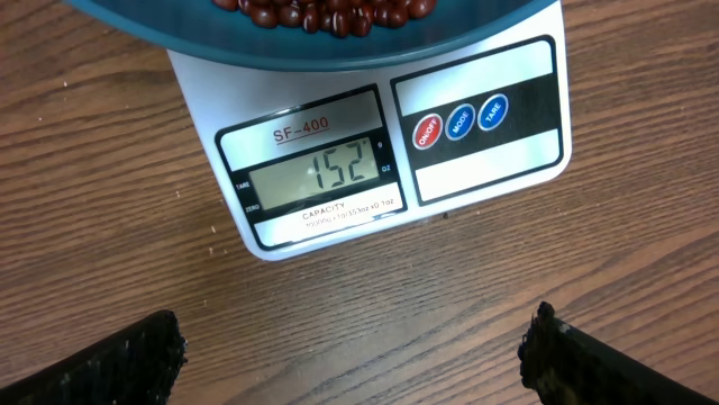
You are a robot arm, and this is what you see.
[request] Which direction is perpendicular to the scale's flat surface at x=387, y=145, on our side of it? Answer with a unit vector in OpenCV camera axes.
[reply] x=0.09, y=0.33, z=-0.94
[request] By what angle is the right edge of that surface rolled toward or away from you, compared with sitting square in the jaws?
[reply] 5° away.
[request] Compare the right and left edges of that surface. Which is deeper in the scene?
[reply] Right.
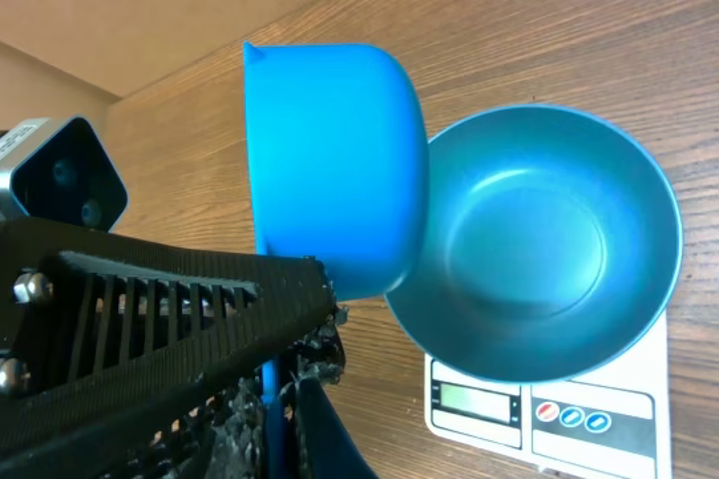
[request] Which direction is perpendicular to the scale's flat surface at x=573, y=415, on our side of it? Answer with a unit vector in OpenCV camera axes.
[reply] x=-0.52, y=-0.07, z=-0.85
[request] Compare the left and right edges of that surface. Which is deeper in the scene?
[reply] Left.
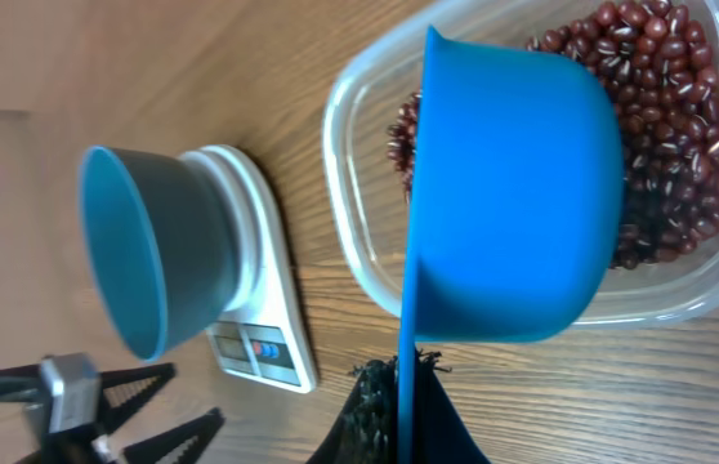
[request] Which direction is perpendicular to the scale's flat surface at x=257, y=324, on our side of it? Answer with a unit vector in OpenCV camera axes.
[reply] x=-0.68, y=0.26, z=-0.68
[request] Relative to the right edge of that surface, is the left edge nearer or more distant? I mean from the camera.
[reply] More distant.
